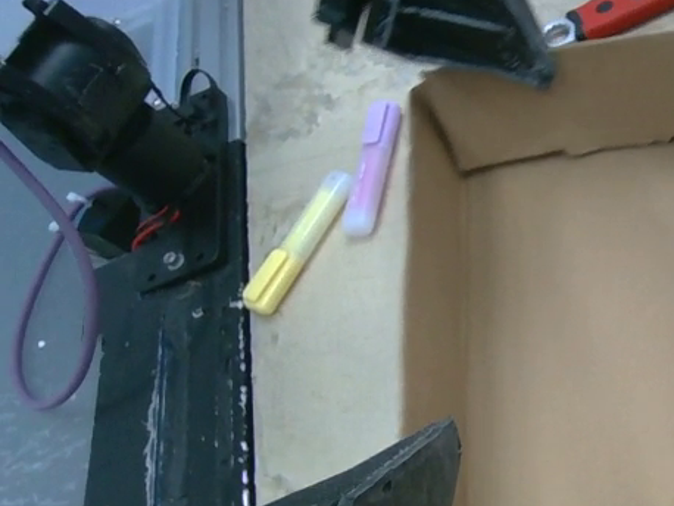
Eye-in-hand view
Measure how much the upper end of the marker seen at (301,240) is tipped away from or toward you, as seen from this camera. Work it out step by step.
Ends: upper (348,173); lower (252,311)
Axis, lower to upper (right, down, forward): x=0.51, y=-0.82, z=0.25
Result: Away by 14°

